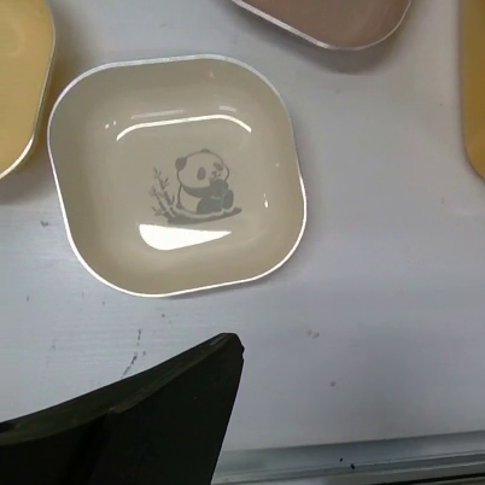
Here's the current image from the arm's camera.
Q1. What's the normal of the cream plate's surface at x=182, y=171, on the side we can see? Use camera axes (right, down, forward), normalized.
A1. (-0.06, -0.06, -1.00)

